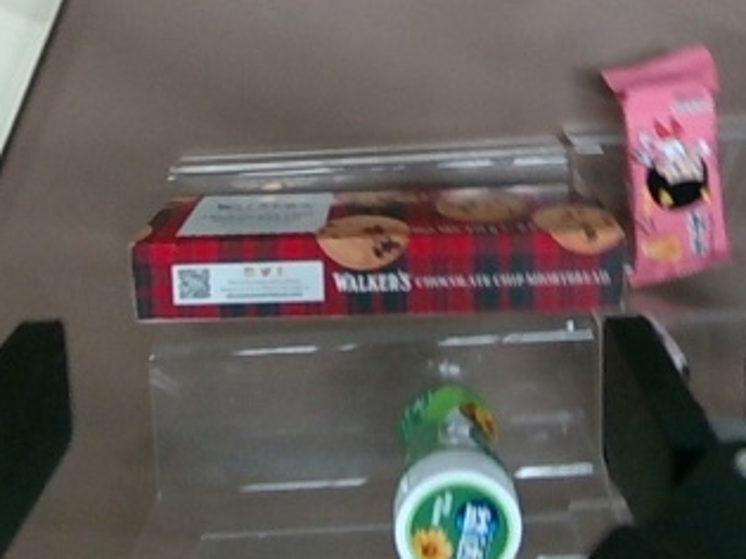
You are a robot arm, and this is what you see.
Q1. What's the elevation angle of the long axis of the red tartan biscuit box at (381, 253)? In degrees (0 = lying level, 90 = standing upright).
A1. 1 degree

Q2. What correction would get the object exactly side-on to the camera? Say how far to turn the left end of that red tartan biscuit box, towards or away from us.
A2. turn it 1 degree away from us

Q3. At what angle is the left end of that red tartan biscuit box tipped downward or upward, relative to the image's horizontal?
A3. 1 degree downward

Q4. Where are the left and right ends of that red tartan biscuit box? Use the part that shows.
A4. (133, 256) and (625, 249)

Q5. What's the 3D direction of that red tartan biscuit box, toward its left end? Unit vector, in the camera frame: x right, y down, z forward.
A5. (-1.00, 0.01, 0.00)

